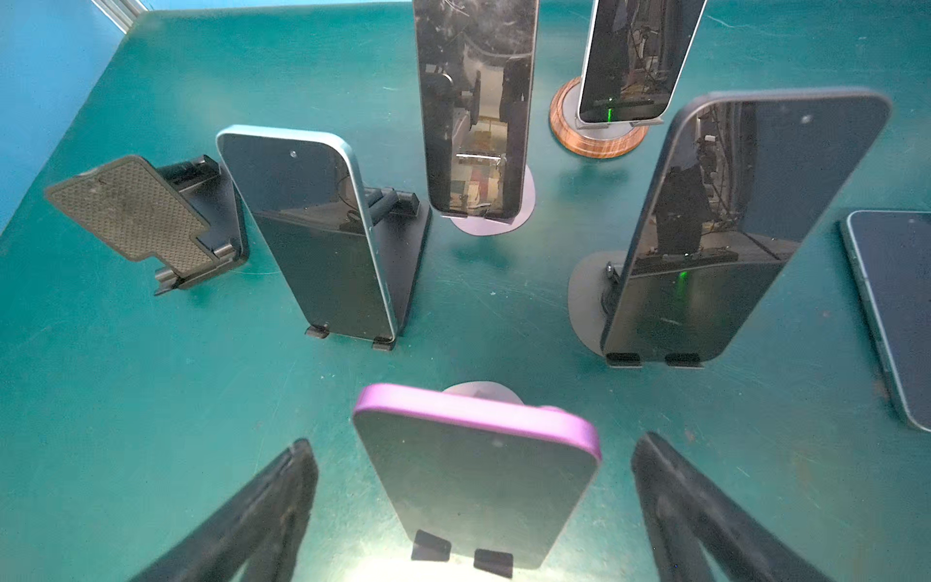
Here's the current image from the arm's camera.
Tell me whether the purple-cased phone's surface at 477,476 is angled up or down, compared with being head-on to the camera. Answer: Down.
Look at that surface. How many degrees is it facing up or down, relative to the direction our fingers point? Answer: Down by 13°.
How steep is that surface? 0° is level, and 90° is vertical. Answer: 61°.
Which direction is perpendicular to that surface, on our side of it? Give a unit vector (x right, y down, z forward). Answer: x=-0.18, y=0.68, z=-0.71
